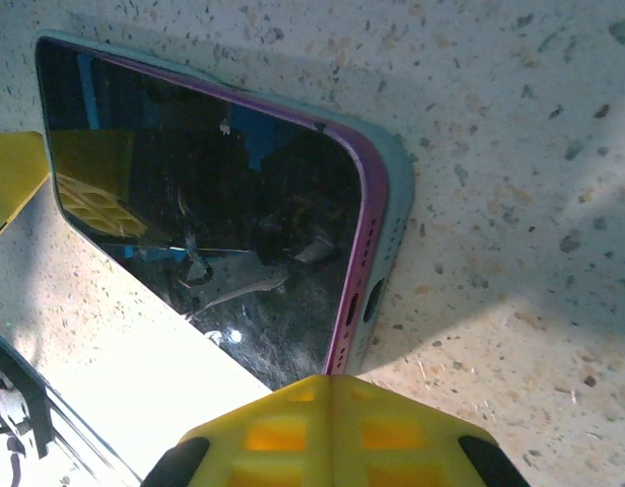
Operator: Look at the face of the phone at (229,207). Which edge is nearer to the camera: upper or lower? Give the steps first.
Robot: Normal (right, down, forward): [-0.61, 0.25, -0.75]
Result: The upper edge
